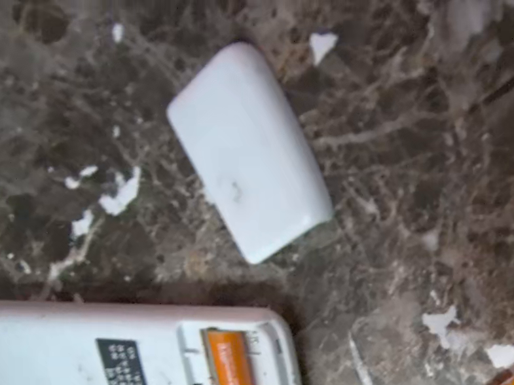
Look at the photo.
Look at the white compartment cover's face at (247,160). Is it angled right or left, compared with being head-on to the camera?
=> left
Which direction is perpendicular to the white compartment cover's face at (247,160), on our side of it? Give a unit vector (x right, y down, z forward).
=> (-0.59, 0.05, -0.81)
